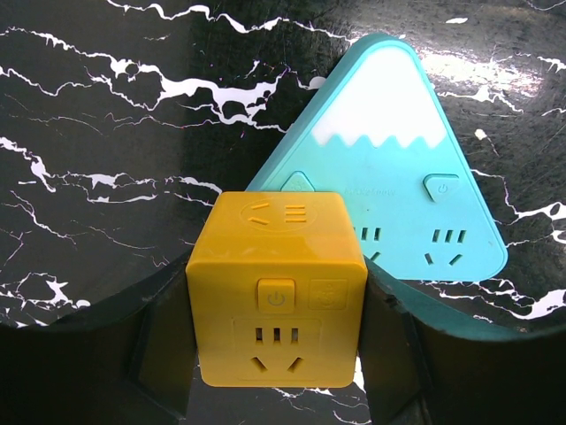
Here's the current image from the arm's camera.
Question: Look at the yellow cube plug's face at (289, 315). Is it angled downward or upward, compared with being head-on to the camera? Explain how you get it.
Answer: Normal (right, down, forward): (-0.01, 0.42, -0.91)
Result: Down

